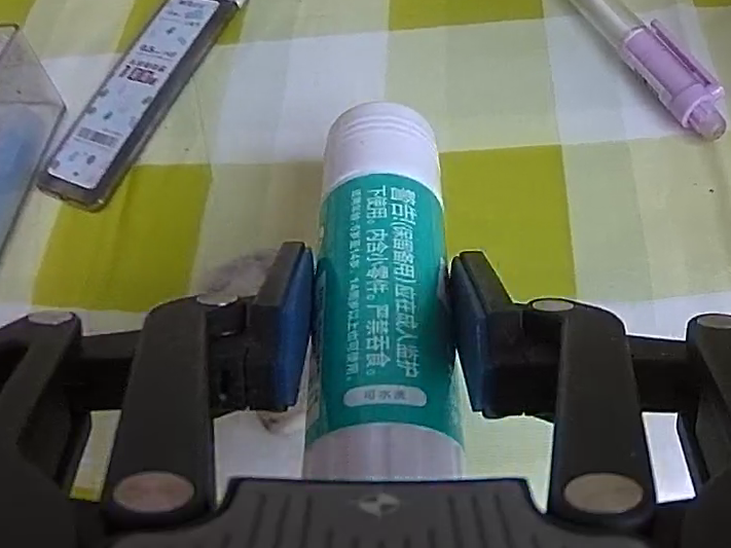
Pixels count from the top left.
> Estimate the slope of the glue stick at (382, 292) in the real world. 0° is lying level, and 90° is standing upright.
11 deg
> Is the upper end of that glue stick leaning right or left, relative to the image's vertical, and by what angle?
1 deg right
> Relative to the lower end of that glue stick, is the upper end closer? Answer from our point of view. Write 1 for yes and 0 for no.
0
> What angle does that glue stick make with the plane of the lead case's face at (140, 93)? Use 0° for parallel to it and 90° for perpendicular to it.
12 deg
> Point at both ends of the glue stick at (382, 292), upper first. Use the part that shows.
(386, 102) and (378, 481)
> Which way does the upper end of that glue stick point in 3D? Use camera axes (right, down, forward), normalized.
x=0.03, y=-0.79, z=0.61
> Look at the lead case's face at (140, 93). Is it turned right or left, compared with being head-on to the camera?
left
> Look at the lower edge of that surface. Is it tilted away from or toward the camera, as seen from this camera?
toward
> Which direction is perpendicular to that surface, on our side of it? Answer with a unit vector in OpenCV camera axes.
x=-0.15, y=-0.44, z=-0.89
